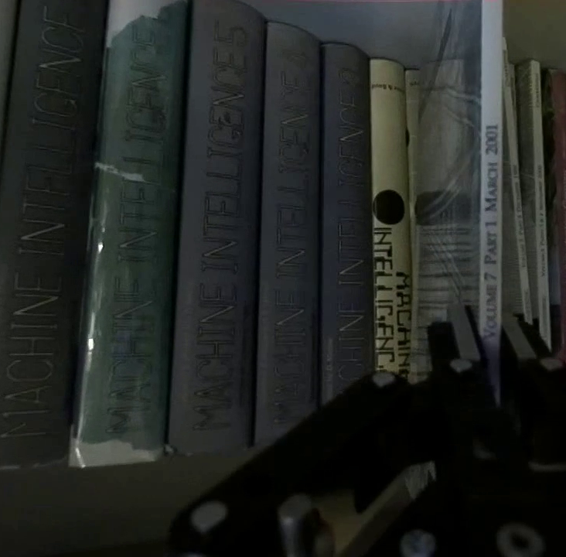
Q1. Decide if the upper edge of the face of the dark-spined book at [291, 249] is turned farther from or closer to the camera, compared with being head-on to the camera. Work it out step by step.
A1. Normal (right, down, forward): x=0.39, y=-0.09, z=-0.92
Result: farther from the camera

